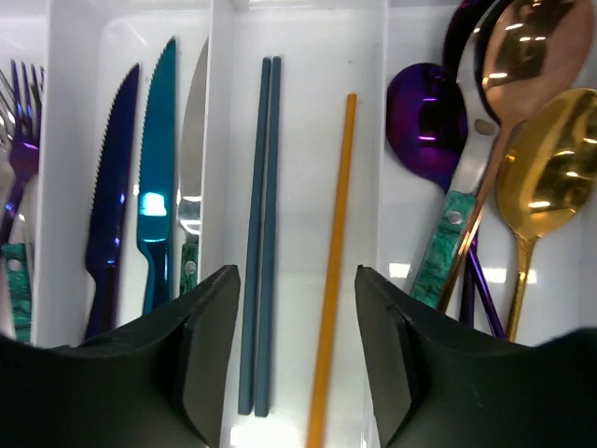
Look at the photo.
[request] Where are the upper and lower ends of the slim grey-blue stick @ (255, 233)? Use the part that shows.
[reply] (266, 58) and (243, 413)
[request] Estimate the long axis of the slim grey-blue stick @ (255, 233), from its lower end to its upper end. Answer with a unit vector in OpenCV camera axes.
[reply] (0.06, -1.00, 0.01)
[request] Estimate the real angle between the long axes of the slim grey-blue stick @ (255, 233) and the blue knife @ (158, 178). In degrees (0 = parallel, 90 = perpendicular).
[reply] 3 degrees
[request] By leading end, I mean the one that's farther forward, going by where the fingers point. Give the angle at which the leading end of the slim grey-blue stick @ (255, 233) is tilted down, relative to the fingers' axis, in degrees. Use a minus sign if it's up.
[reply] -40
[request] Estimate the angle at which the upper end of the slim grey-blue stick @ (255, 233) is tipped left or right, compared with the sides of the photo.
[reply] 4 degrees right
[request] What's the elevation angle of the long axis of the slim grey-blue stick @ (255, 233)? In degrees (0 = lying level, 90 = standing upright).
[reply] 1 degree
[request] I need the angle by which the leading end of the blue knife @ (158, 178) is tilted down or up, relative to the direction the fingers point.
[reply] 40 degrees up
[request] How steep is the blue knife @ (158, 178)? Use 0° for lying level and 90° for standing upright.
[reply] 1 degree
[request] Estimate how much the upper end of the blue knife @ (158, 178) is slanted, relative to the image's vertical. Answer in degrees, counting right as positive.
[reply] 1
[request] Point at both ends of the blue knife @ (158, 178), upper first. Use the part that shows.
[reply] (162, 35) and (156, 312)
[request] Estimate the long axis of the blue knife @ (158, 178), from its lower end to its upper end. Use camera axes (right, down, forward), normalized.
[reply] (0.01, -1.00, 0.01)
